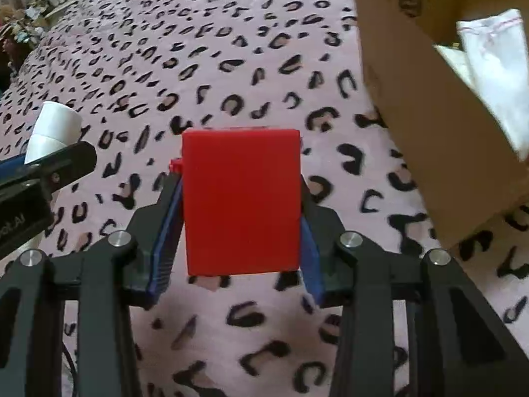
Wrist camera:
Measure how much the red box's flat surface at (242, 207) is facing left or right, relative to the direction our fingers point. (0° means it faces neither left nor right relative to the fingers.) 1 degree left
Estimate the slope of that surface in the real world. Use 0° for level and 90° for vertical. 40 degrees
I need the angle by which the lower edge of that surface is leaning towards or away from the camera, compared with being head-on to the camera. 12 degrees away
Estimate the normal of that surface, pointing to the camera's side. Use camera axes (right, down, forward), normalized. [0.08, 0.17, -0.98]
